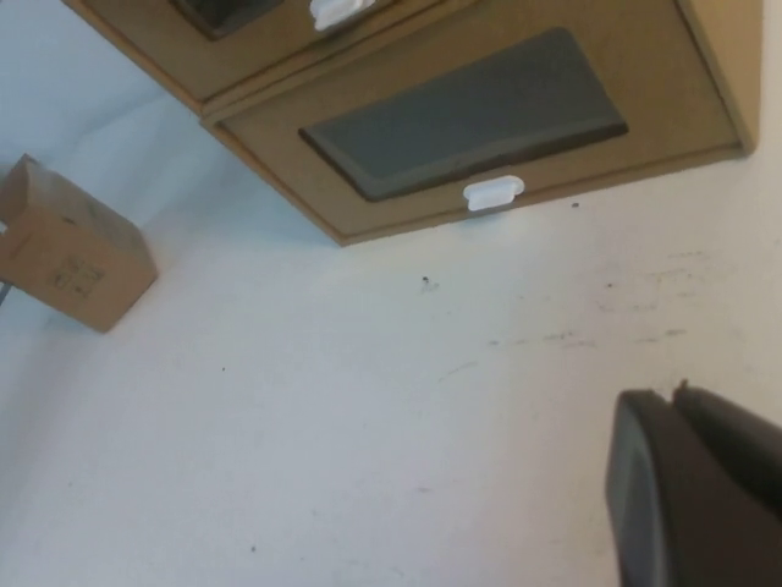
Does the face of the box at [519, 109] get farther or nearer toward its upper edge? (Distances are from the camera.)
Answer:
Nearer.
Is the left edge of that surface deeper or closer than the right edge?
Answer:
Deeper.
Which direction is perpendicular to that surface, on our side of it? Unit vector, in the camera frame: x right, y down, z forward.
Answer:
[-0.30, 0.86, -0.42]
